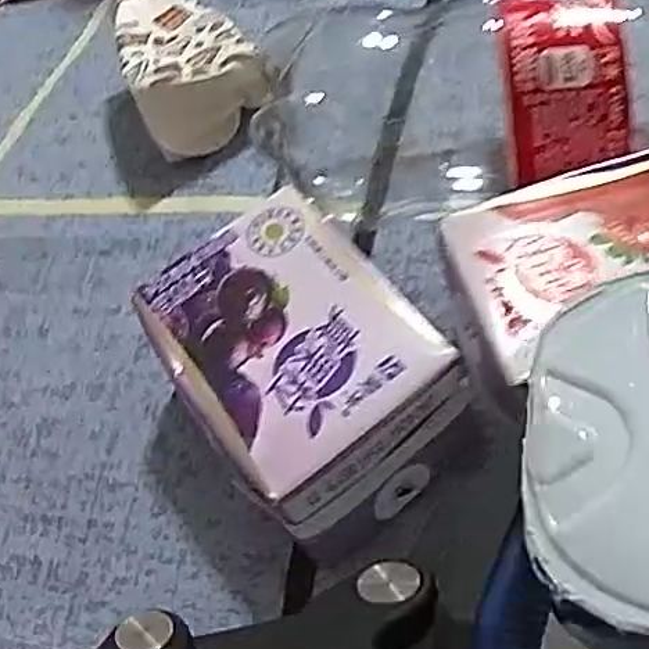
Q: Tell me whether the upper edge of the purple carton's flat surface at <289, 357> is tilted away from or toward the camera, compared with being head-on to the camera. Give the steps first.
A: Normal (right, down, forward): x=-0.27, y=-0.56, z=-0.78
Result: away
